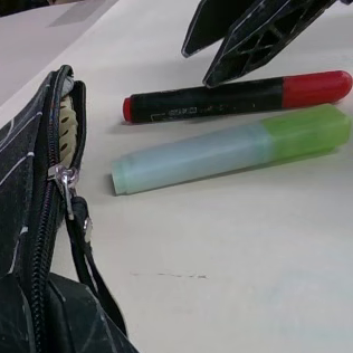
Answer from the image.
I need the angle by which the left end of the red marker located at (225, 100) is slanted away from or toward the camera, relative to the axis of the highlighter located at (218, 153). away from the camera by 18°
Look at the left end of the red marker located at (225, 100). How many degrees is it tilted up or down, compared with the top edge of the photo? down by 6°
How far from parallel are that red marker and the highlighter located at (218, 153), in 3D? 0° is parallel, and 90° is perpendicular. 21°
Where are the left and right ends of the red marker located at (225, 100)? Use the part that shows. (123, 111) and (352, 86)
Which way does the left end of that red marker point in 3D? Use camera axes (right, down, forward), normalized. (-0.99, 0.00, 0.14)
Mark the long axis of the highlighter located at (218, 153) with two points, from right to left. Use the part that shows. (350, 121) and (113, 179)
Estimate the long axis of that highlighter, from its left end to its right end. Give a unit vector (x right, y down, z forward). (0.97, -0.21, 0.15)
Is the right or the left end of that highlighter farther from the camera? the right end
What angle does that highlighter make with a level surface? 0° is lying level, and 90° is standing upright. 0°
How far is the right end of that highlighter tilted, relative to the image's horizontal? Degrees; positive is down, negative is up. -14
